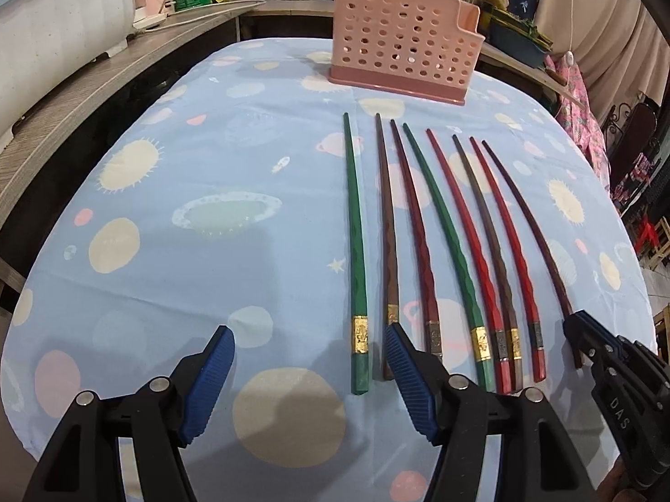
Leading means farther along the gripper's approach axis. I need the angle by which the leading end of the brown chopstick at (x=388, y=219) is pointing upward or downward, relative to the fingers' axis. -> 43° upward
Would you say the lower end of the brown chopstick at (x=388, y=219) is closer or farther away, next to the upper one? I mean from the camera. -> Closer
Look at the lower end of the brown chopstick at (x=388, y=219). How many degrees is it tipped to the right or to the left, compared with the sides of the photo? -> 4° to the right
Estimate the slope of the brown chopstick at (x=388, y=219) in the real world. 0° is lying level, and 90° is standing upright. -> 0°
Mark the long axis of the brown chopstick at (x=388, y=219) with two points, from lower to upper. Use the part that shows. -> (x=391, y=325) and (x=376, y=114)
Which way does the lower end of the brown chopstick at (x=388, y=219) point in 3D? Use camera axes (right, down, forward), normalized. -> x=-0.07, y=0.84, z=-0.54
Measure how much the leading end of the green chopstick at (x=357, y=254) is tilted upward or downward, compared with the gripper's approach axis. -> 43° upward
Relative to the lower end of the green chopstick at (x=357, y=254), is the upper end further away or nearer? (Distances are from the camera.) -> Further away
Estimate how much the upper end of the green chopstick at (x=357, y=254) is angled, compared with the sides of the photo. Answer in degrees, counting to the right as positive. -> -3
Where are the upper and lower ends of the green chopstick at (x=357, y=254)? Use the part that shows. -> (x=345, y=113) and (x=360, y=395)
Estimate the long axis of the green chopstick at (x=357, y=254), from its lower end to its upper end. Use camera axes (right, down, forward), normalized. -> x=0.00, y=-0.84, z=0.54
